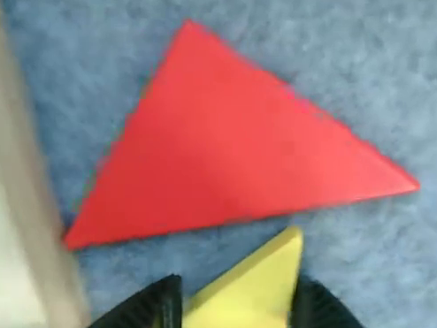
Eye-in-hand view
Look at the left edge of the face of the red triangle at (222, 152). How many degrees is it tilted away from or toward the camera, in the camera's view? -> away by 1 degree
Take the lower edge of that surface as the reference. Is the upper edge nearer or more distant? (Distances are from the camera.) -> nearer
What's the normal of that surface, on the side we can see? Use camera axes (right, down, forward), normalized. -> [-0.03, 0.27, -0.96]
